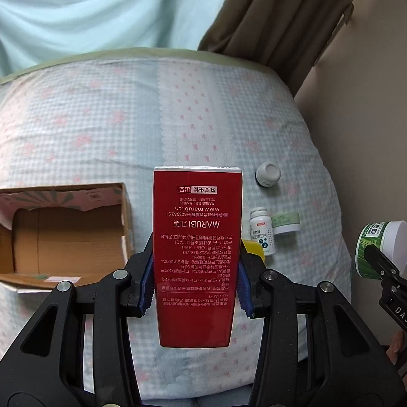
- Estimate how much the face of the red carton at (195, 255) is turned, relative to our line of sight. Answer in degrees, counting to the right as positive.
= 2
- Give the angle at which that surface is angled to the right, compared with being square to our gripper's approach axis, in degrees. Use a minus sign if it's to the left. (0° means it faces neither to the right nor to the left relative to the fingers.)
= 2
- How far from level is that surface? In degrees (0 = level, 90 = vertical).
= 20°
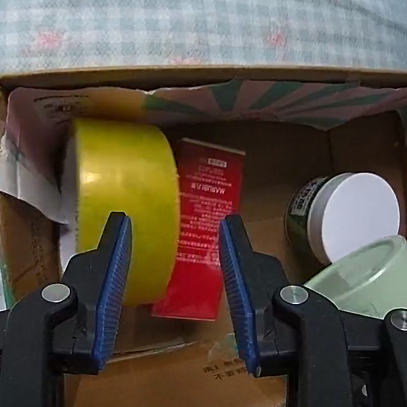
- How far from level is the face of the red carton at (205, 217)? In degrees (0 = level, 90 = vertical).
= 7°
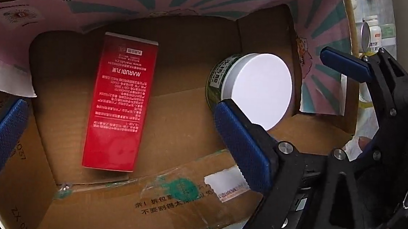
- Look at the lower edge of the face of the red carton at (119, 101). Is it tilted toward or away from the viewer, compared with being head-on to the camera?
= away
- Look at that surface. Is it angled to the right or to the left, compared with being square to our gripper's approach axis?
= right
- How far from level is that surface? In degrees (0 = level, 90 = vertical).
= 5°
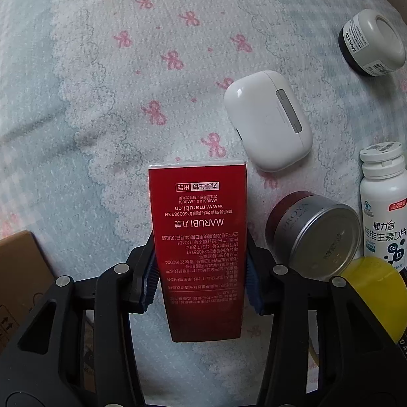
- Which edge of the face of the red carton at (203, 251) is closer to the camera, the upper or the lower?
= upper
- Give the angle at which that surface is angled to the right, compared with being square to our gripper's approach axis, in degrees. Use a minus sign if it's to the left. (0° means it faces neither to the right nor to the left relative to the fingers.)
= 1
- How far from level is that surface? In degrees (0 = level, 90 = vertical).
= 2°
